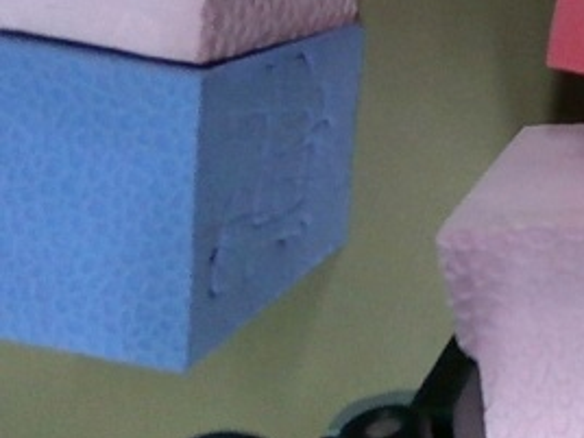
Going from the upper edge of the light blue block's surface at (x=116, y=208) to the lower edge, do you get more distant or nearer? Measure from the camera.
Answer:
More distant.
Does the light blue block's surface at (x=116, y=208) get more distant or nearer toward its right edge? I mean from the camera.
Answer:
Nearer.
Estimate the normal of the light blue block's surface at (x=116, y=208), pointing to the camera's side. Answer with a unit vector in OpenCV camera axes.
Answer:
(-0.45, 0.32, -0.83)
